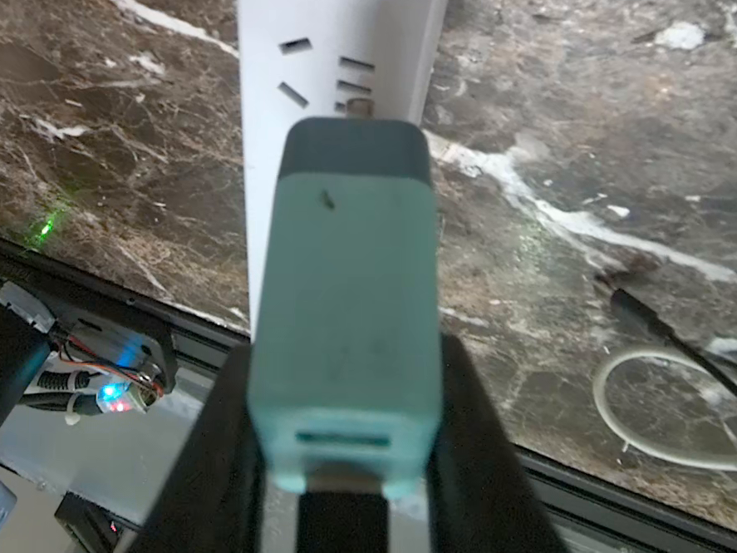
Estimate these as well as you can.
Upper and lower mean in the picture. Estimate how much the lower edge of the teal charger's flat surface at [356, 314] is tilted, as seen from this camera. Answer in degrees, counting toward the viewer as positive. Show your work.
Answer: Normal (right, down, forward): (0.04, -0.36, -0.93)
Result: 18
